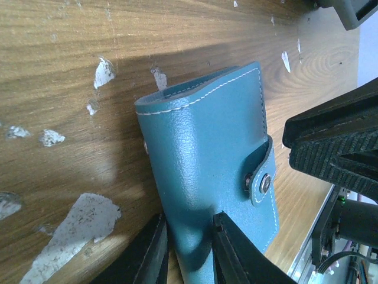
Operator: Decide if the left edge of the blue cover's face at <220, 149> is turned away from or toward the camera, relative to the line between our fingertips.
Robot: toward the camera
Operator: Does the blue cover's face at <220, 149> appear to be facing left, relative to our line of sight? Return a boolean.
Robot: false
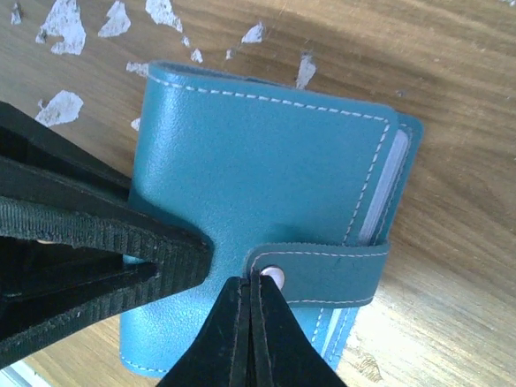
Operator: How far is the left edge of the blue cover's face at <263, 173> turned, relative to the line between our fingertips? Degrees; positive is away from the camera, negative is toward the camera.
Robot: 0
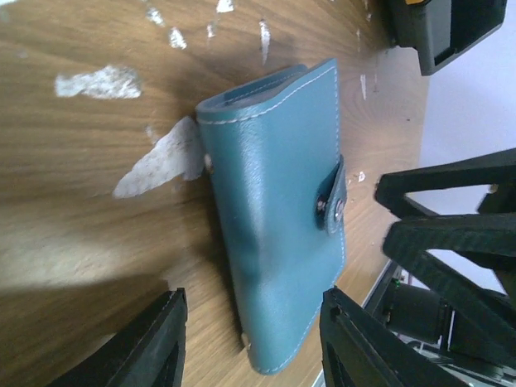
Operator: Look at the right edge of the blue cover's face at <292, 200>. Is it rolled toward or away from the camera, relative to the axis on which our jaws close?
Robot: away from the camera
